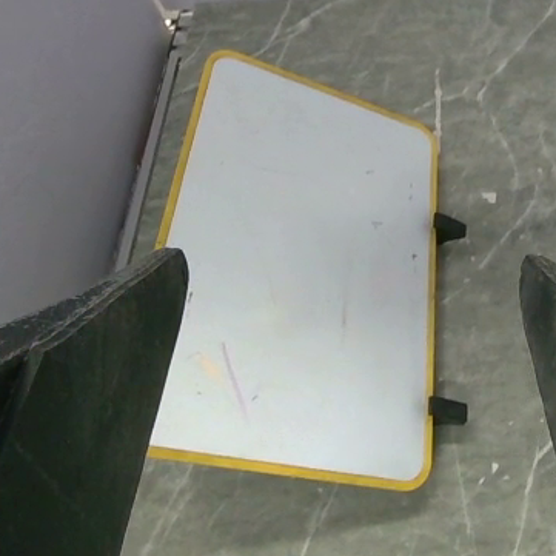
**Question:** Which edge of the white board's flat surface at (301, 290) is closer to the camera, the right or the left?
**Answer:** the left edge

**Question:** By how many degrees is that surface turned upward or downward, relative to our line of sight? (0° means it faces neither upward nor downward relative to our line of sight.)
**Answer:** 18 deg upward

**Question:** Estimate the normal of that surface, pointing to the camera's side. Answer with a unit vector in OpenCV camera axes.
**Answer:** [0.34, -0.30, -0.89]

